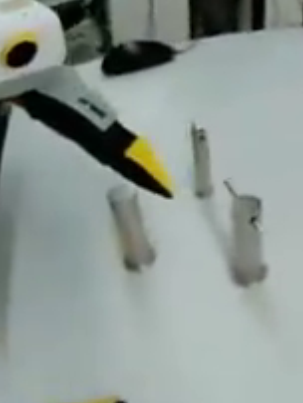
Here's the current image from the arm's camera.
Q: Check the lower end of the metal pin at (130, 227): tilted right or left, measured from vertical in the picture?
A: right
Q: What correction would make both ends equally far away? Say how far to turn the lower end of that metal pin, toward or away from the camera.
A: turn it 42° toward the camera
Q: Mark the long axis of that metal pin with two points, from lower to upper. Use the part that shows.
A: (142, 269) and (119, 185)
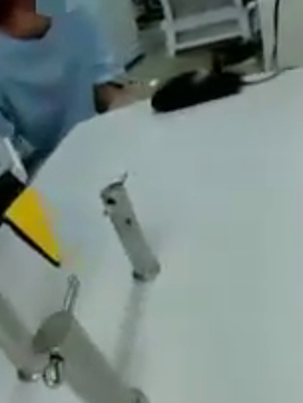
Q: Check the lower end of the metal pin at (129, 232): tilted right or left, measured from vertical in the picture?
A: right
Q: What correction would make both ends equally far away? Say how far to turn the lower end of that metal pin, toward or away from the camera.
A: turn it 31° toward the camera
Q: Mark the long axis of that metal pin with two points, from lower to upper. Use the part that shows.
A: (151, 279) and (109, 183)
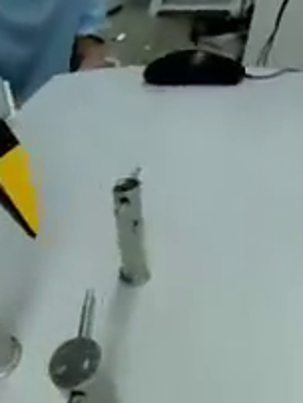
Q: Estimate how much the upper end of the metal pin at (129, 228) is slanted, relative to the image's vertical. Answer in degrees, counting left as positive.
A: 5
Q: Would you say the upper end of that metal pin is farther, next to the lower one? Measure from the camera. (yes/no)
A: no
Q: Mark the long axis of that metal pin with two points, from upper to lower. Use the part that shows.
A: (125, 172) and (136, 285)
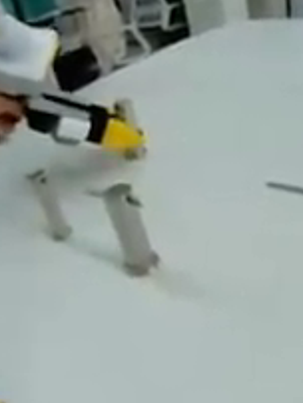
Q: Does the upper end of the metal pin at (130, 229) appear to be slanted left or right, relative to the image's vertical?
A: left
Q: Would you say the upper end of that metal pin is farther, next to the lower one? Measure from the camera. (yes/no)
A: no
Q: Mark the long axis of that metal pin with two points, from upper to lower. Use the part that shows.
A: (116, 184) and (144, 274)
